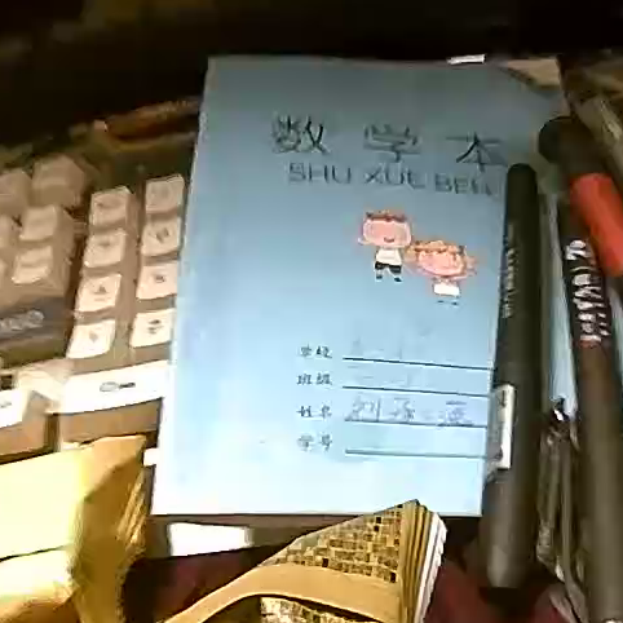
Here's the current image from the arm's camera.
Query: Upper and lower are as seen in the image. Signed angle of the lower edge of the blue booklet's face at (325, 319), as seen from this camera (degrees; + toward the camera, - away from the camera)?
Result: 39
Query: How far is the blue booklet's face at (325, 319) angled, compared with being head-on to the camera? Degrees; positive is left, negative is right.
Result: -4
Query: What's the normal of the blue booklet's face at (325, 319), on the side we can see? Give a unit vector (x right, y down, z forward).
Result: (0.04, -0.64, -0.77)
